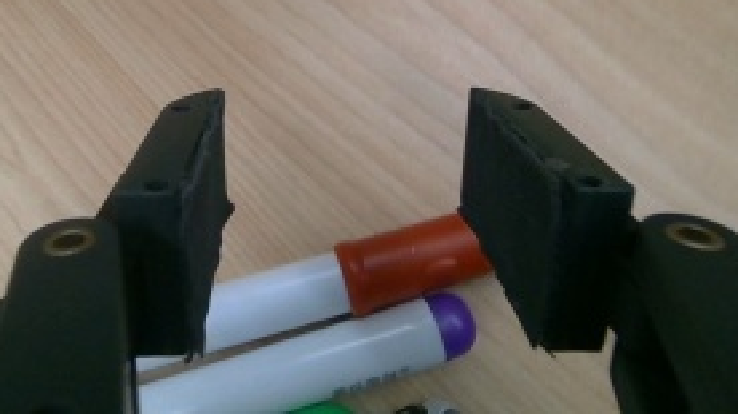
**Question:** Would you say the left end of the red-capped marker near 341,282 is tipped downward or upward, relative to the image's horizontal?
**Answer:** Downward

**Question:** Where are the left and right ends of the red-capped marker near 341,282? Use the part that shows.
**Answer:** 201,323 and 480,240

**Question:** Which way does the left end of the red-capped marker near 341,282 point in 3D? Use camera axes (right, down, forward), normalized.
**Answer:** (-0.95, 0.28, -0.13)

